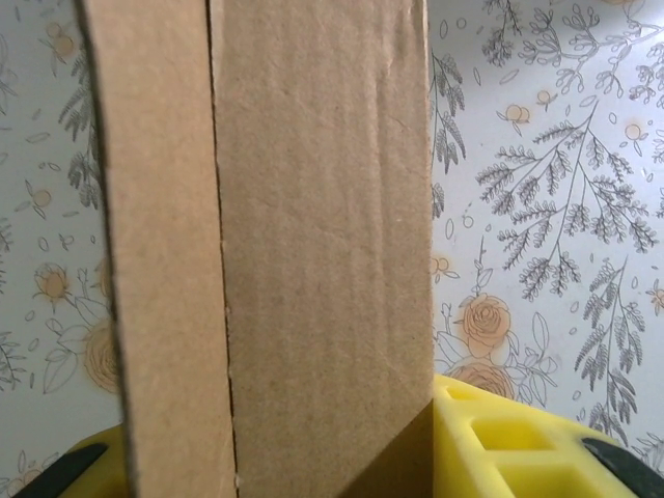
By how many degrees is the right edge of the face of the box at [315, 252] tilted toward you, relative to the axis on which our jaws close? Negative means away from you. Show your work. Normal (right, down, forward): (0.26, 0.08, -0.96)
Line between the fingertips: (1.00, -0.02, -0.02)
Result: -16
